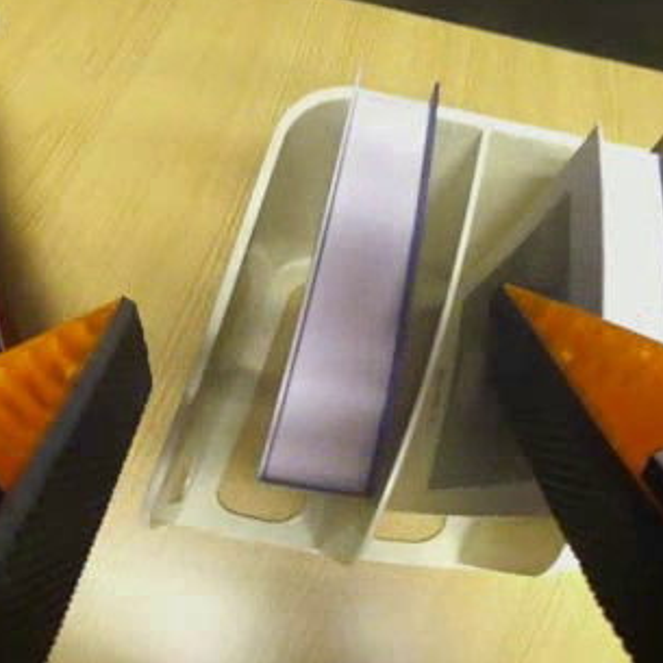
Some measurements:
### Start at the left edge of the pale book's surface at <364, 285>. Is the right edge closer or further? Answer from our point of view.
further

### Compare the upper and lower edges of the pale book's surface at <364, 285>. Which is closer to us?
lower

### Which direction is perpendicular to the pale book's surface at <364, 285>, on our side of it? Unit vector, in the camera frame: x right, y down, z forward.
(0.09, -0.22, -0.97)

